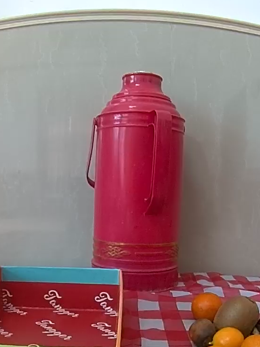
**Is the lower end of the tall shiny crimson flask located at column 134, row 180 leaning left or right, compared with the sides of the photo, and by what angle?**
1 deg left

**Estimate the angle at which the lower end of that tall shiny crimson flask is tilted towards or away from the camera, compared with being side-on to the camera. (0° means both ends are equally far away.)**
0 deg

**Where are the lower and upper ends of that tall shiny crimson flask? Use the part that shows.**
column 133, row 290 and column 136, row 72

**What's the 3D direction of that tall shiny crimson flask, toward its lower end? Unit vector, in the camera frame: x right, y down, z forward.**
(-0.01, 1.00, -0.02)

